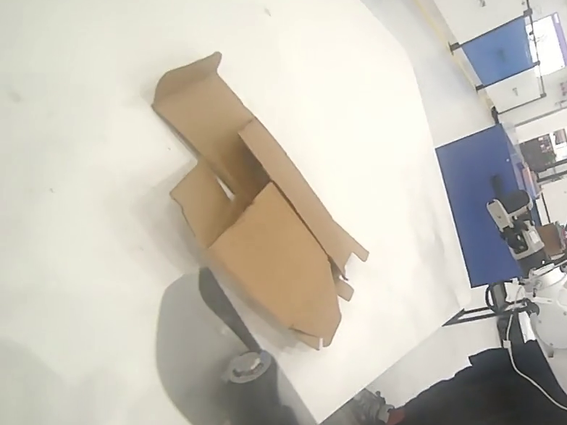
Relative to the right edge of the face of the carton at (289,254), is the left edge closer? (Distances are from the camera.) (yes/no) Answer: Yes
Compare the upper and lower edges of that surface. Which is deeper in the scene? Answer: The upper edge
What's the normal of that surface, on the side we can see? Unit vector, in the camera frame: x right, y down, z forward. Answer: x=0.70, y=-0.27, z=-0.66
